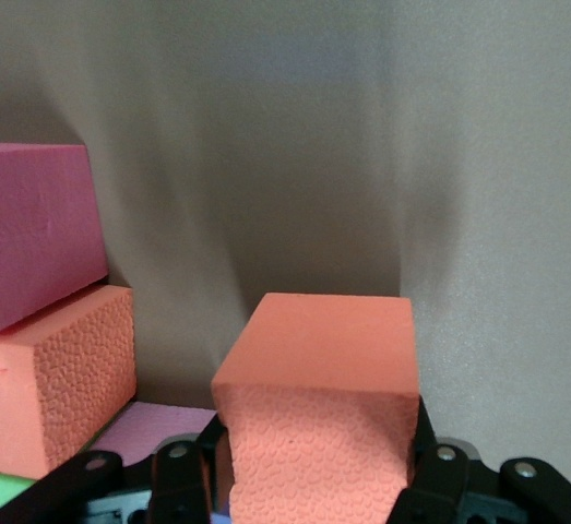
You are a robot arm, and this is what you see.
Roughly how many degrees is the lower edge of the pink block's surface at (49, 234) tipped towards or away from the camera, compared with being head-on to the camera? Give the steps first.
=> Normal (right, down, forward): (0.97, 0.05, -0.24)
Result: away by 2°
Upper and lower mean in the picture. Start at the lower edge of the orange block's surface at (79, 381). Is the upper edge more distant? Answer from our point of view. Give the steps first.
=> Normal (right, down, forward): (0.97, 0.11, -0.23)
Result: no
